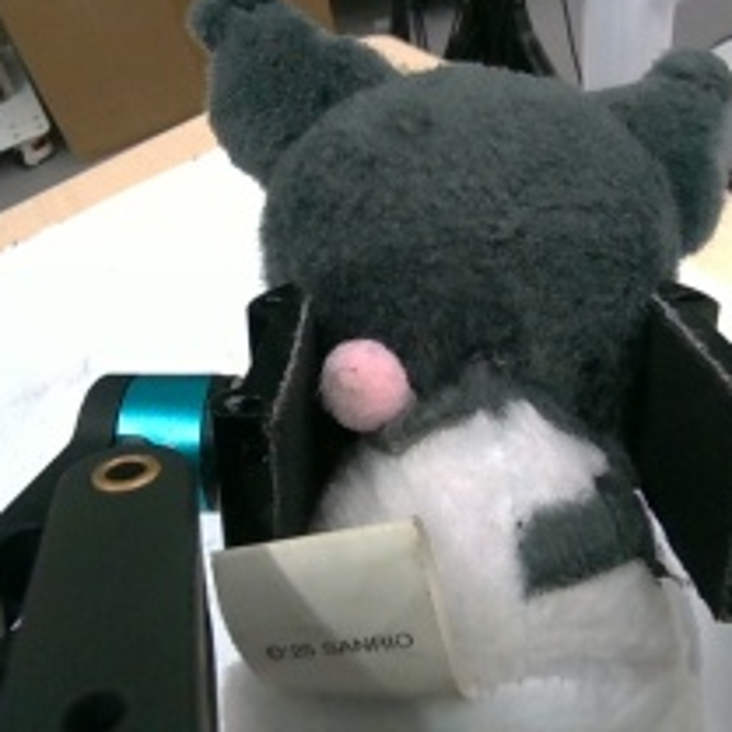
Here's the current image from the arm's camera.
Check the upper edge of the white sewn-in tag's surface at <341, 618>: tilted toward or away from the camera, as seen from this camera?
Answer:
Toward.
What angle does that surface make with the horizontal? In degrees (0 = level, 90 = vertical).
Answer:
59 degrees.
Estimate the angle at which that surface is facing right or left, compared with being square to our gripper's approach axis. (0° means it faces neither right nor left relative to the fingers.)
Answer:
Left by 12 degrees.
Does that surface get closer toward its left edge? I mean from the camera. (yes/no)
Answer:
No.
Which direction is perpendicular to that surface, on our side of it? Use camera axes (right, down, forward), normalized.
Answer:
x=-0.24, y=0.32, z=-0.92
